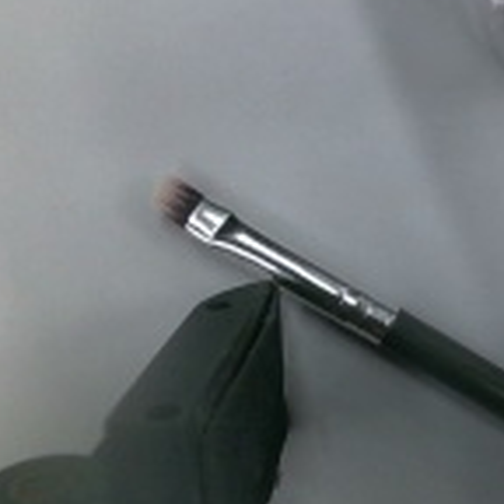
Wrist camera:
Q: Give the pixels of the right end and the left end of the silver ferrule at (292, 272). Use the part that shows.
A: (387, 331) and (193, 211)
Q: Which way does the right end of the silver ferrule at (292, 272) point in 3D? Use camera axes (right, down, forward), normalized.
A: x=0.82, y=0.52, z=-0.23
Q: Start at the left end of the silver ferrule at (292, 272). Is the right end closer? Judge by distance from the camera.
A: yep
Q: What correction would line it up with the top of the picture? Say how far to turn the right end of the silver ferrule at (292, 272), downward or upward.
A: turn it up by 32 deg
